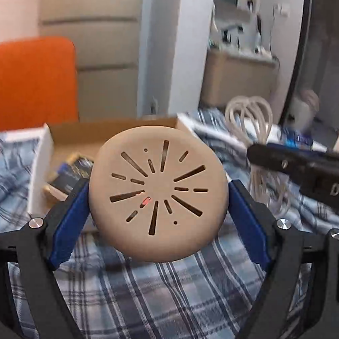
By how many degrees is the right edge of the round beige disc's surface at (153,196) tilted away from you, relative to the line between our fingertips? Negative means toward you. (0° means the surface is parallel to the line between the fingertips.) 3
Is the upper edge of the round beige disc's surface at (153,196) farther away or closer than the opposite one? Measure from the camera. farther away
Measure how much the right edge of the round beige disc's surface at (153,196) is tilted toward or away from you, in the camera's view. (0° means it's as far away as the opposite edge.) 3° away
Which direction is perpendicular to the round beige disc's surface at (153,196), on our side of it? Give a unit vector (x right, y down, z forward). (0.12, -0.44, -0.89)
